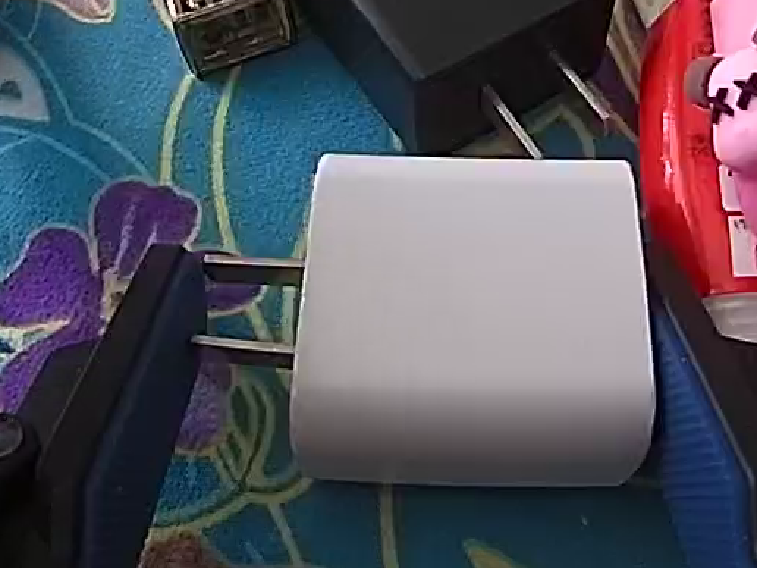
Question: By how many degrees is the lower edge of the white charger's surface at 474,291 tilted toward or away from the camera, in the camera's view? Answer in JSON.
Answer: {"direction": "toward", "degrees": 25}

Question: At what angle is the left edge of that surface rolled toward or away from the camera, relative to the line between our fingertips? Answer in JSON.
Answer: {"direction": "away", "degrees": 3}

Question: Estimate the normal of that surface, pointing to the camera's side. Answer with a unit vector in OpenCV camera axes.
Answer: (-0.07, -0.43, -0.90)

